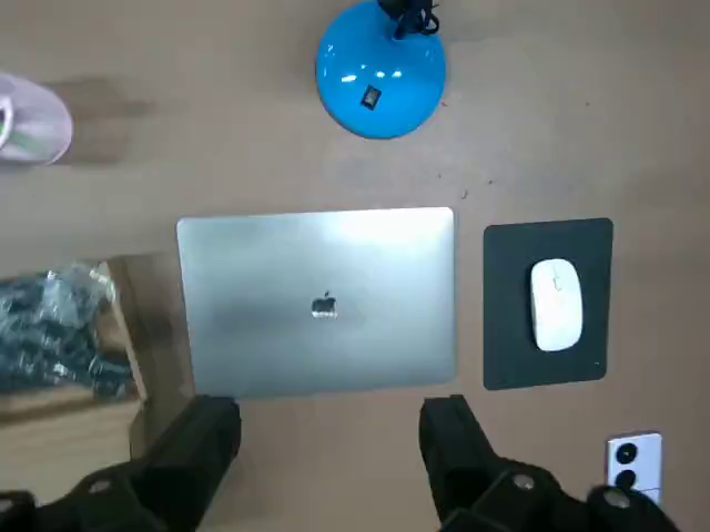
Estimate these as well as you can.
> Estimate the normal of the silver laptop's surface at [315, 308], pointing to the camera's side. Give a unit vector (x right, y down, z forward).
x=0.09, y=0.17, z=-0.98
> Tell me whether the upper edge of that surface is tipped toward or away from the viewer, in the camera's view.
toward the viewer
